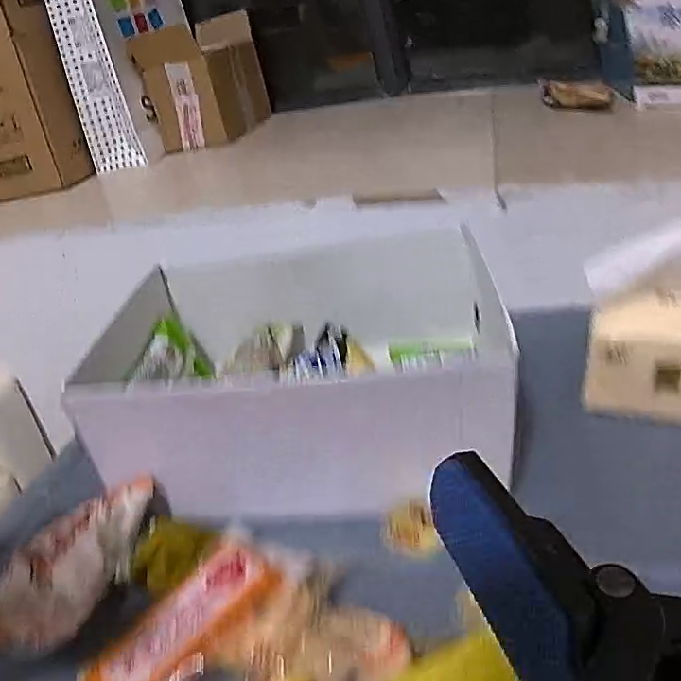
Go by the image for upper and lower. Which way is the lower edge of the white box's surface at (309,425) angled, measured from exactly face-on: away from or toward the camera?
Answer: Away.
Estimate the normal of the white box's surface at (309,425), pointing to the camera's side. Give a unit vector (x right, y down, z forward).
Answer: (-0.05, 0.54, -0.84)
